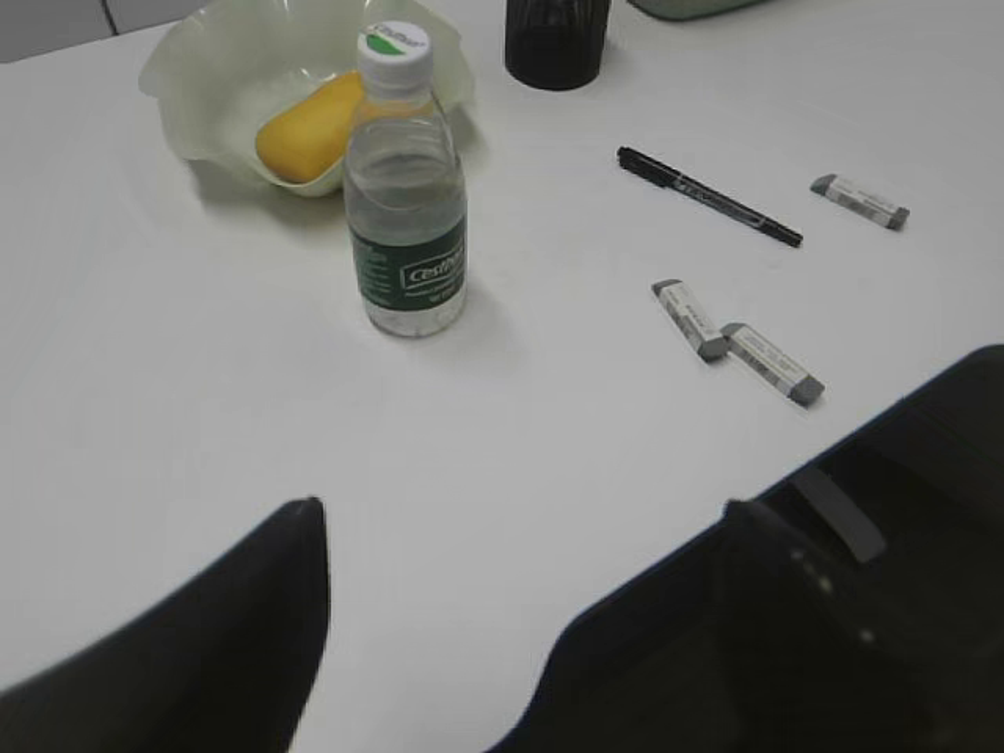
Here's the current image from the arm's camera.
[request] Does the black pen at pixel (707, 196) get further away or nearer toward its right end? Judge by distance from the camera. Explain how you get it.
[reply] Ends: right (801, 241); left (617, 152)
Axis, left to right (right, down, forward): (0.81, 0.51, -0.30)
Result: Nearer.
